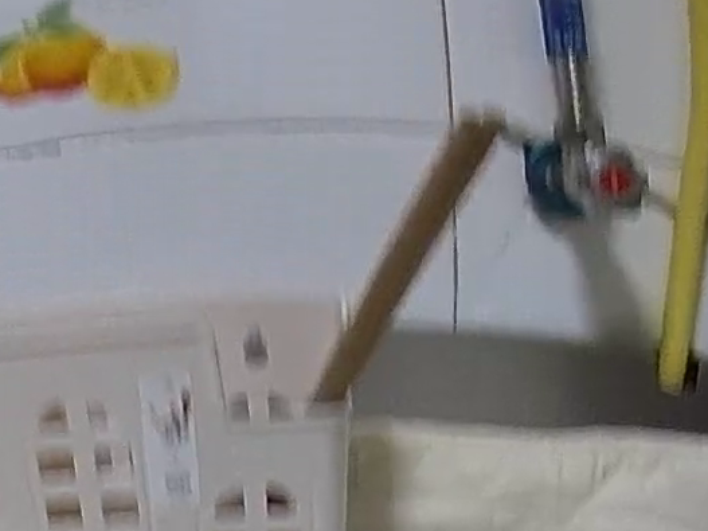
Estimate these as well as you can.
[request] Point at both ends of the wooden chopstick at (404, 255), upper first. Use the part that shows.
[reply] (488, 108) and (320, 406)
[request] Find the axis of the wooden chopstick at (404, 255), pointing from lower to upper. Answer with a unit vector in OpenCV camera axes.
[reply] [0.40, -0.79, -0.47]
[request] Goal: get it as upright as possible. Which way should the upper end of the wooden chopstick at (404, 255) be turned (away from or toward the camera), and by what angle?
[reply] turn it away from the camera by 24°
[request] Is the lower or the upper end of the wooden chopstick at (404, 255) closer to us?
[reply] the upper end
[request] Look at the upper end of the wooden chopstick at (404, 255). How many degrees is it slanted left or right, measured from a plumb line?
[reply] right by 27°
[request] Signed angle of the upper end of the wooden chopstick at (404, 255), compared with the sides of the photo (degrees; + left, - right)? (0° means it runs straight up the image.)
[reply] -29
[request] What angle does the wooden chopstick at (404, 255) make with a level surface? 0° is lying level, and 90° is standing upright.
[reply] 56°
